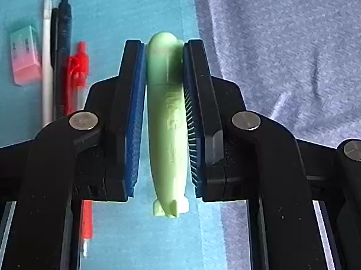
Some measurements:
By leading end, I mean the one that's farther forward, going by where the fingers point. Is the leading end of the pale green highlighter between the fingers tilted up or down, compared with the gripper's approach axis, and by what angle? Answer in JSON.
{"direction": "up", "degrees": 55}
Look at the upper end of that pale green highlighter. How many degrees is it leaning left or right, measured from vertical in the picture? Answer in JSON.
{"direction": "left", "degrees": 3}
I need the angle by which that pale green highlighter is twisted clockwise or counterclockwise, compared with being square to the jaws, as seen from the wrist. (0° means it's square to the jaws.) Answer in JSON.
{"direction": "counterclockwise", "degrees": 4}
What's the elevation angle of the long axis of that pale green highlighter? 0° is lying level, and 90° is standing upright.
14 degrees
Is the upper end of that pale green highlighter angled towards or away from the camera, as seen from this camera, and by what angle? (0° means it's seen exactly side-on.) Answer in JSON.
{"direction": "towards", "degrees": 7}
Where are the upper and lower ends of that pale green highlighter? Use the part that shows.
column 162, row 32 and column 171, row 217
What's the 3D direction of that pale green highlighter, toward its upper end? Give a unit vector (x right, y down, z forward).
[-0.05, -0.99, -0.15]
